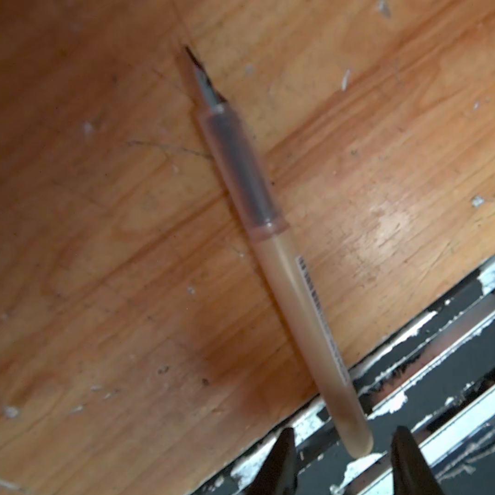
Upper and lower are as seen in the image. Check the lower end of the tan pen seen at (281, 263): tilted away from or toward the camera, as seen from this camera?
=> Away
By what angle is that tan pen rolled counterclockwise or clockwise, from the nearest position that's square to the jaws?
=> 21 degrees counterclockwise
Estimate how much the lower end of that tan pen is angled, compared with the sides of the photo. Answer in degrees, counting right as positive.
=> 24
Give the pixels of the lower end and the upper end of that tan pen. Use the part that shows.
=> (365, 455) and (187, 47)
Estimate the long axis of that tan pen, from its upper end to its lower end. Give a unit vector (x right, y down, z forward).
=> [0.42, 0.89, 0.15]
